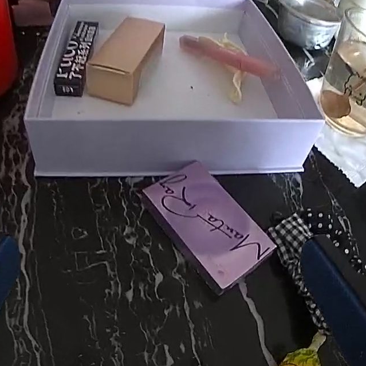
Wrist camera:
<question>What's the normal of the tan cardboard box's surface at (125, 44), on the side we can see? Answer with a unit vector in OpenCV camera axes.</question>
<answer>[0.16, -0.59, -0.79]</answer>
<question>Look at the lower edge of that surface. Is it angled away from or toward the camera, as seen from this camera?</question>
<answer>Toward</answer>
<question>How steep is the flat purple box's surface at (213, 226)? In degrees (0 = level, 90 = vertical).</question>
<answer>2°</answer>
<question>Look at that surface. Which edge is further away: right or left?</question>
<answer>Right</answer>
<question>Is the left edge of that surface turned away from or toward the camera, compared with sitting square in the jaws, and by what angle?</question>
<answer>Toward by 2°</answer>
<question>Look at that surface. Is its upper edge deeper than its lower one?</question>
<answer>Yes</answer>
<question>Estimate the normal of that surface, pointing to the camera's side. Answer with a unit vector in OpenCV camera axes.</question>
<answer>[0.12, -0.57, -0.82]</answer>
